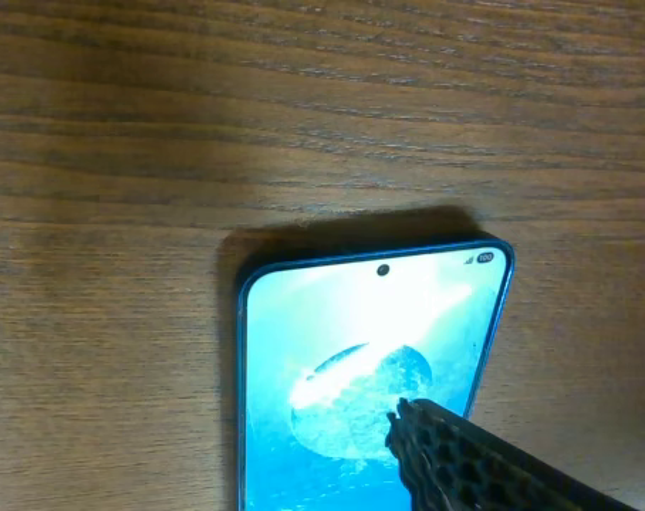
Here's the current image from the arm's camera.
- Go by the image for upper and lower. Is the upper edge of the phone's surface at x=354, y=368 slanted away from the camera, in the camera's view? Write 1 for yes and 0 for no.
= 0
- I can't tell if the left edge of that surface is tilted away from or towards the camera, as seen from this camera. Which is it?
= towards the camera
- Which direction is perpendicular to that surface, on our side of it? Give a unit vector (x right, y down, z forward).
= x=0.38, y=0.43, z=-0.82
